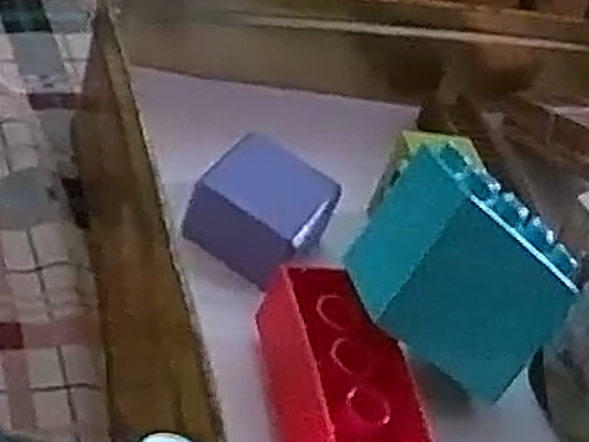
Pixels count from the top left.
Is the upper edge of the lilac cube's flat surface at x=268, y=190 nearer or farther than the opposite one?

Farther

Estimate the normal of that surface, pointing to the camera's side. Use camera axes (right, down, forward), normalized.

x=0.35, y=-0.71, z=-0.61

